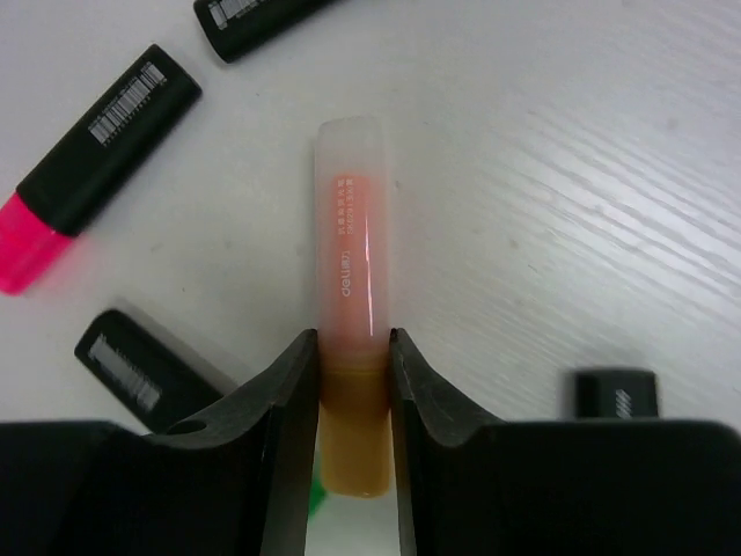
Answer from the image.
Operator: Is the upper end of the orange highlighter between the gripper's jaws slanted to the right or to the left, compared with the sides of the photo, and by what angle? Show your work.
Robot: Ends: upper (352, 117); lower (355, 496)
Result: 0 degrees
